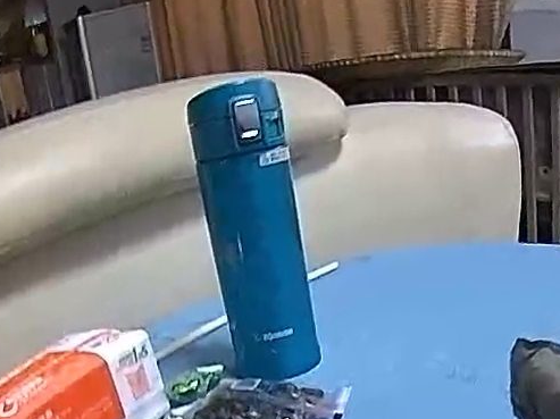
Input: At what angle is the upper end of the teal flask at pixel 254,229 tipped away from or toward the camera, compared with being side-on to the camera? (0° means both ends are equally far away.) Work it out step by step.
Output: Ends: upper 232,79; lower 280,381
Axis, lower to upper (right, down, forward): [-0.15, -0.97, -0.19]
Result: 13 deg toward
